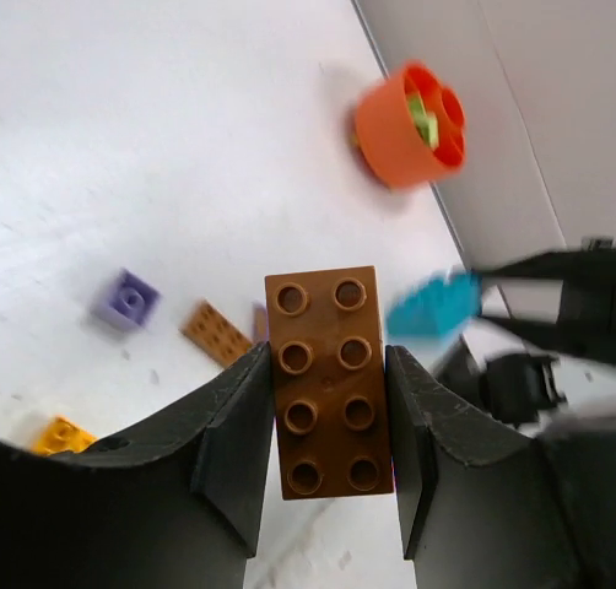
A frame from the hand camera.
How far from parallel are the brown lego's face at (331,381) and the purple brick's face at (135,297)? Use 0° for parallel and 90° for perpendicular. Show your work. Normal (right, down, forward): x=-0.13, y=-0.08, z=-0.99
Other normal: x=0.63, y=-0.16, z=-0.76
Result: 47°
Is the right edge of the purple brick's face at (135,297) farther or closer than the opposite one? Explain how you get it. Normal (right, down, forward): x=0.63, y=-0.16, z=-0.76
Result: farther
